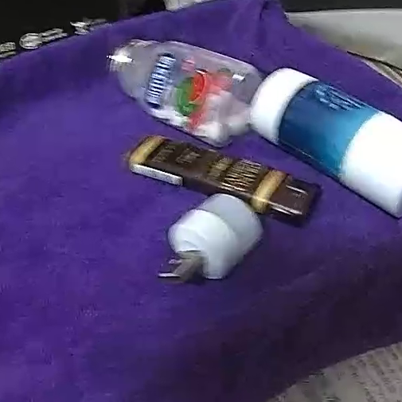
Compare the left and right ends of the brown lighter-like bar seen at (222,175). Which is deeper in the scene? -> Left
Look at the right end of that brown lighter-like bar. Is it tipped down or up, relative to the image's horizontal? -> Down
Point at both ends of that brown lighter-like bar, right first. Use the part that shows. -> (313,207) and (129,149)
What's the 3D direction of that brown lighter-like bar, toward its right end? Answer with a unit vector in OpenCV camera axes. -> x=0.88, y=0.31, z=-0.37
